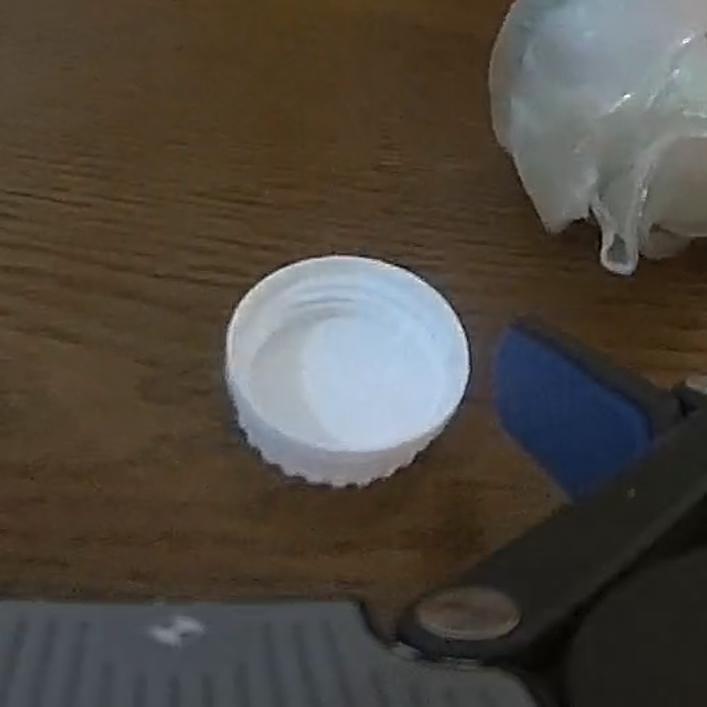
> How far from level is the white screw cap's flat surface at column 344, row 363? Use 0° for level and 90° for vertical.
6 degrees
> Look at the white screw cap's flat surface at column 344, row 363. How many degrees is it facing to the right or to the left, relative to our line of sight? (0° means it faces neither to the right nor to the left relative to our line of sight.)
7 degrees to the right
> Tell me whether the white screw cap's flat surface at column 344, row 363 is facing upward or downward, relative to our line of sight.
upward
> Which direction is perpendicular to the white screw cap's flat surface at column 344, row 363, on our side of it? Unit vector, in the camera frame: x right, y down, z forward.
x=0.11, y=-0.50, z=-0.86
